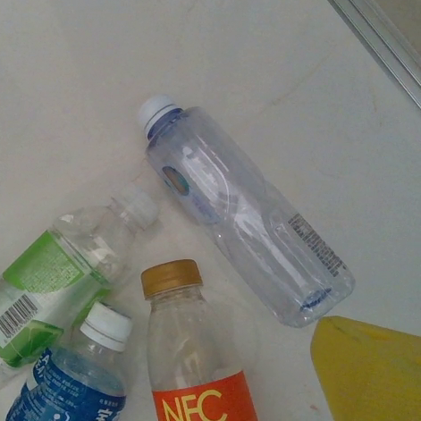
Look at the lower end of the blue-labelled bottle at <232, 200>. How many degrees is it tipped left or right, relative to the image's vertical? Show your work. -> Ends: lower <323, 314>; upper <151, 97>
Result: right by 38°
